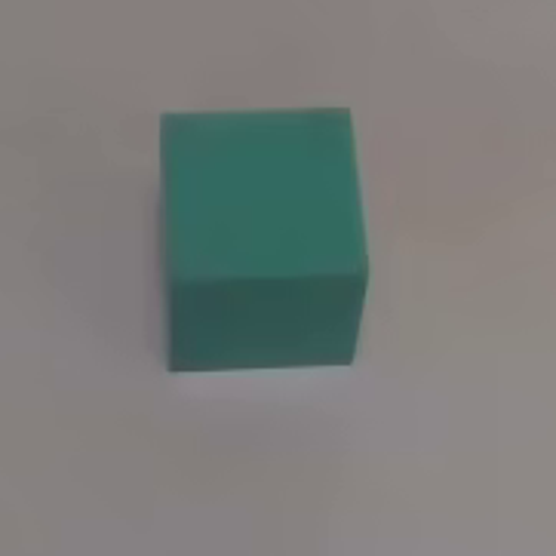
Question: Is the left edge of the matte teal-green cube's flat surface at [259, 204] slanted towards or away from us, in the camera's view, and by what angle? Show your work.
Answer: Normal (right, down, forward): x=0.02, y=-0.50, z=-0.87
Result: 1° towards us

